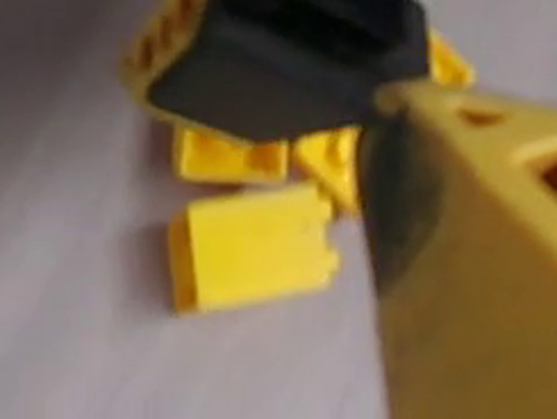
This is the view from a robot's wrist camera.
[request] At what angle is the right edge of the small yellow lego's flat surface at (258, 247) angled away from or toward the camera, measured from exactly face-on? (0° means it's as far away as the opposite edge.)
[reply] away from the camera by 18°
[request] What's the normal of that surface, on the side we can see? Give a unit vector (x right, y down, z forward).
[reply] (0.32, -0.17, -0.93)
